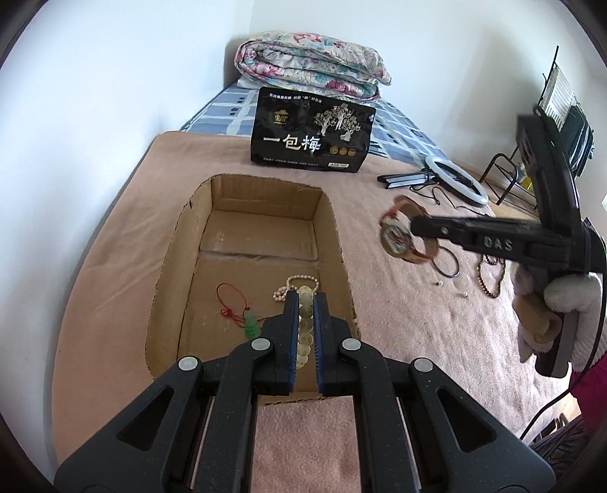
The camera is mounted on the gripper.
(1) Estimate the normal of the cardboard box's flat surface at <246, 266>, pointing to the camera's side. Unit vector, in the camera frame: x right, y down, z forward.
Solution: x=0.21, y=-0.63, z=-0.75
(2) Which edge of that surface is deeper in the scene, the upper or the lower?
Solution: The upper edge.
